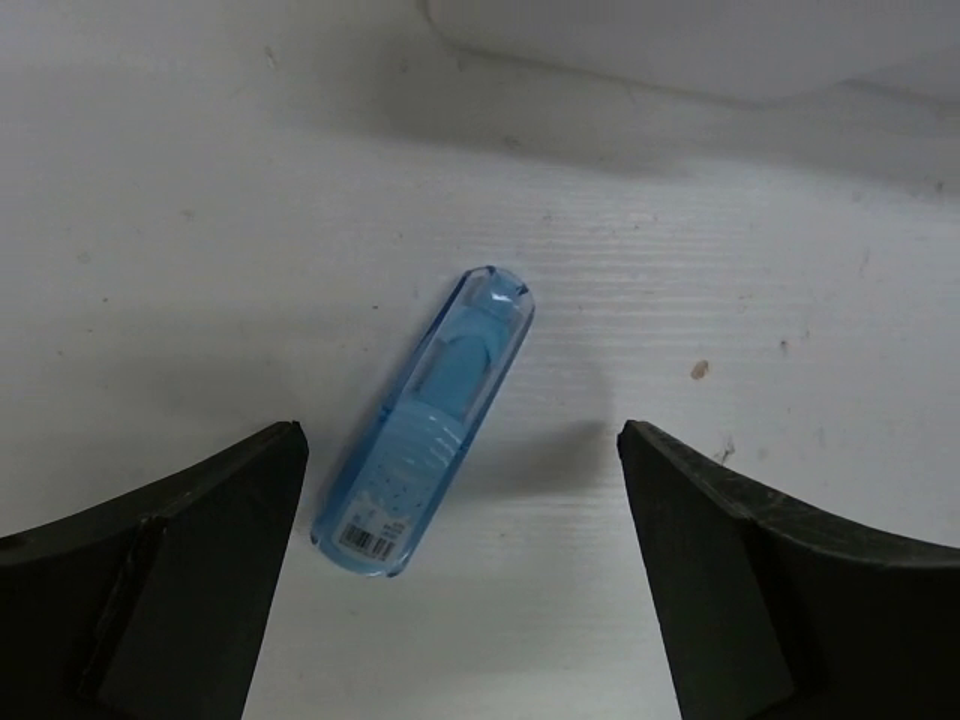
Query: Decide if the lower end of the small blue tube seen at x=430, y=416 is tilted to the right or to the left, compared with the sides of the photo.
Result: to the left
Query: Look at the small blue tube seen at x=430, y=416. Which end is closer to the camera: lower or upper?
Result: the upper end
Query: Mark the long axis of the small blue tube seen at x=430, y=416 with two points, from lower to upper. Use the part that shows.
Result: x=349, y=570 and x=506, y=271
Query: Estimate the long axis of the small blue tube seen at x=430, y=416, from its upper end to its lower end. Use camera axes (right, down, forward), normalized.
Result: [-0.46, 0.88, 0.12]
